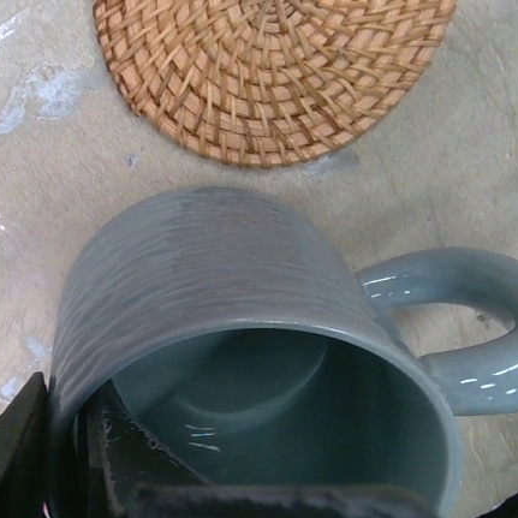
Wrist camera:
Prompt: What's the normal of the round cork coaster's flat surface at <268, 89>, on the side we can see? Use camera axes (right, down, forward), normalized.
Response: (0.28, 0.30, -0.91)

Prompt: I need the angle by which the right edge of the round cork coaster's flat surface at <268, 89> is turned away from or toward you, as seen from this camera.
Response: 17 degrees away

